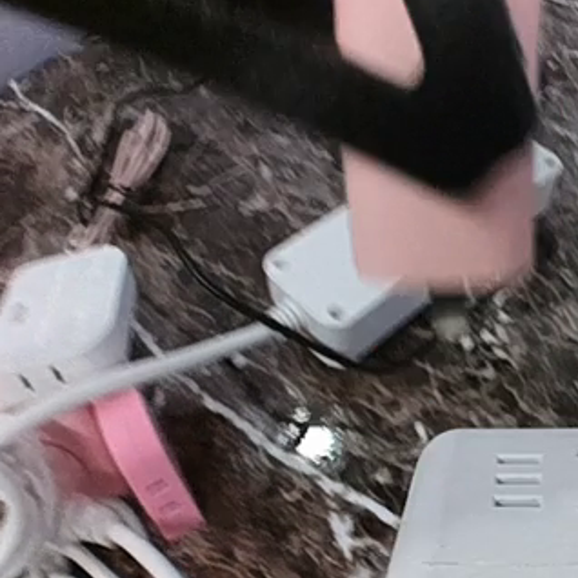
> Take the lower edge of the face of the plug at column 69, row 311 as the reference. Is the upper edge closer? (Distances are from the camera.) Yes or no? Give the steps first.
Normal (right, down, forward): (-0.16, -0.76, -0.63)
Result: no
